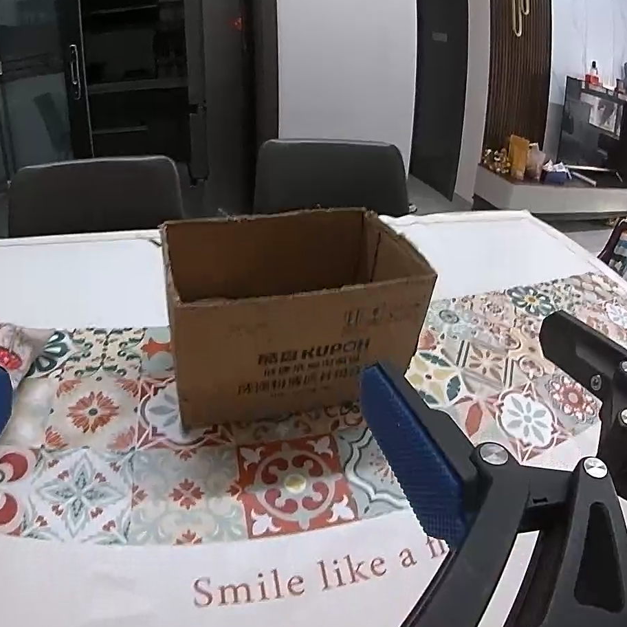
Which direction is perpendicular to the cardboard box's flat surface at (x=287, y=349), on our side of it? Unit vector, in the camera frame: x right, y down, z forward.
[0.32, 0.60, -0.73]
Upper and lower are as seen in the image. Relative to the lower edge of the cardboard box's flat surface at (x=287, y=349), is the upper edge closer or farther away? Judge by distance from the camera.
Closer
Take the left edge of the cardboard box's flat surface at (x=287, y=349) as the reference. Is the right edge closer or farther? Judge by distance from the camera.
Farther
